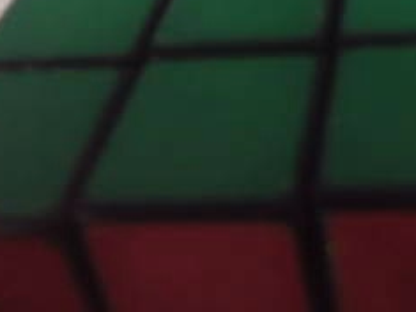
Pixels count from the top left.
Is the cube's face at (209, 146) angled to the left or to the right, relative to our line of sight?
Left.
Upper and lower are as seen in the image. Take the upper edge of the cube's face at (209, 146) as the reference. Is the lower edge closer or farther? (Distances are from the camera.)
Closer.
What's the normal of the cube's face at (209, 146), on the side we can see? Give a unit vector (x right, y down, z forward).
(-0.25, -0.69, -0.68)
